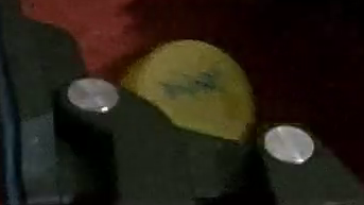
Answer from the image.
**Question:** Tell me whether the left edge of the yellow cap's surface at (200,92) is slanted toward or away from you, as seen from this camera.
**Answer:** Toward me

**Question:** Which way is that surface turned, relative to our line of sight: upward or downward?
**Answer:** Upward

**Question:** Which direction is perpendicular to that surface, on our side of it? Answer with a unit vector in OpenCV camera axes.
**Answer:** x=0.51, y=-0.29, z=-0.81

